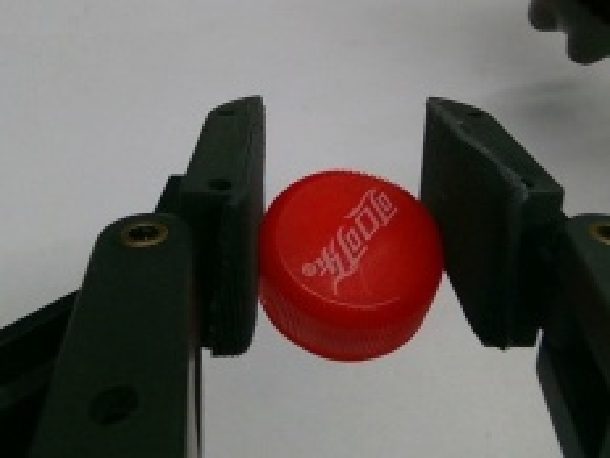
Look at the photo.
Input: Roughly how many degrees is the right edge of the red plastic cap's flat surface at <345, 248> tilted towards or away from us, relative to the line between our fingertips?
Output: 5° away
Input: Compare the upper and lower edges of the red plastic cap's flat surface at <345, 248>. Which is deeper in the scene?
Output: upper
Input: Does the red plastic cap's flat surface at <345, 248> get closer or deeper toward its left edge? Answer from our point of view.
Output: closer
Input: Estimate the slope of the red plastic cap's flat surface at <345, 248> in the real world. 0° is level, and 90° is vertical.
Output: 7°
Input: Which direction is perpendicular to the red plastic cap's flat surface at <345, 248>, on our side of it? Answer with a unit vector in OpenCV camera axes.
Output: [0.09, -0.47, -0.88]
